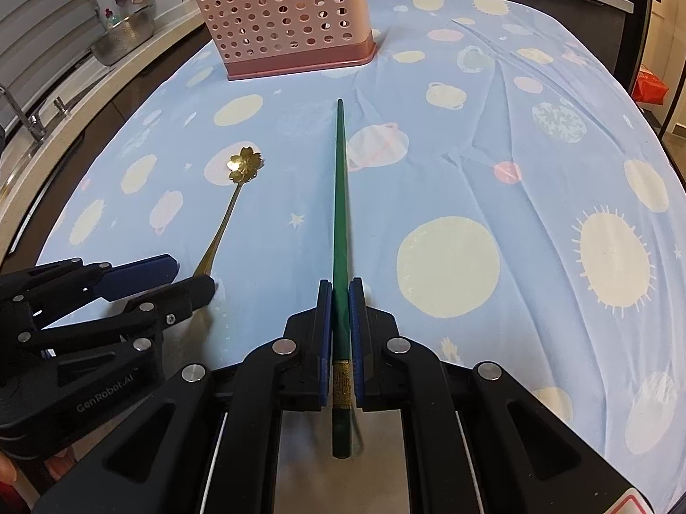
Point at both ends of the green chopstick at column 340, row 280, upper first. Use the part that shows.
column 340, row 99 and column 341, row 458

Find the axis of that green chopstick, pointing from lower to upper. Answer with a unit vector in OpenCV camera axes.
x=-0.01, y=-0.80, z=0.60

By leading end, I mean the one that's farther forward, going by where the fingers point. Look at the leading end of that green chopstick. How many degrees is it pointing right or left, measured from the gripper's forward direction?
0°

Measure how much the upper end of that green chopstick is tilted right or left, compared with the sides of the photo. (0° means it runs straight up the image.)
0°

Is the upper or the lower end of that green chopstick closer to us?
Lower

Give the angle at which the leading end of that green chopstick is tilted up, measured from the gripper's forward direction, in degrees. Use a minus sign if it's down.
31

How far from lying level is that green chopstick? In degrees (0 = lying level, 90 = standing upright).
8°

